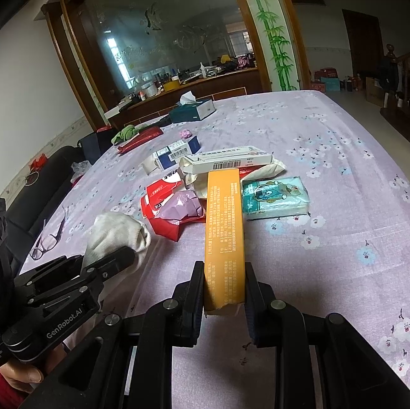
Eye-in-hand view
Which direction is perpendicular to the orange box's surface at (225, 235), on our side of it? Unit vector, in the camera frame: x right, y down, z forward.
(-0.22, -0.56, -0.80)
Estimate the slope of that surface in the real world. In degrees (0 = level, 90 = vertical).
15 deg.
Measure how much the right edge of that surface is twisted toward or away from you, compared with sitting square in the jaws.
9 deg toward.
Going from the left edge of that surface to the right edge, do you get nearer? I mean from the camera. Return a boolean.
True
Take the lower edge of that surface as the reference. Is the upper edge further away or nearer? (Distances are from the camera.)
Further away.
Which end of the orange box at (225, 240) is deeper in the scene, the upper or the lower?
Upper.
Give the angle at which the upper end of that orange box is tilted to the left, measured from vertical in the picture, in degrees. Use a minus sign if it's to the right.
0
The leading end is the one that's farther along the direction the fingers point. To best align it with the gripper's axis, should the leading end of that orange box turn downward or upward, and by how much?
Turn it 45 deg down.
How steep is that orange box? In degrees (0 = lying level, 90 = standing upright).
13 deg.
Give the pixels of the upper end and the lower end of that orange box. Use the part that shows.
(224, 168) and (225, 312)
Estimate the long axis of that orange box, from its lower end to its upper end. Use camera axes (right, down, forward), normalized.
(0.05, -0.83, 0.56)
